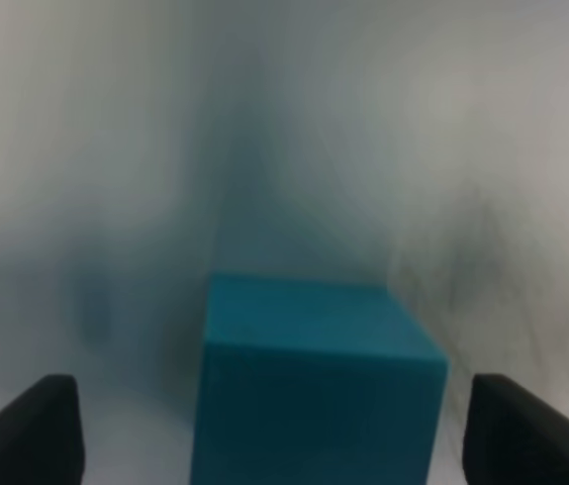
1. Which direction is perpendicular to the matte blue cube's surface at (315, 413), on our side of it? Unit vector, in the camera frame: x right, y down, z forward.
x=0.11, y=0.22, z=-0.97
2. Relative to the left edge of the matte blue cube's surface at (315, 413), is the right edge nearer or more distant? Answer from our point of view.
More distant
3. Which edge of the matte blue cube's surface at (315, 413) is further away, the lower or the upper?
Lower
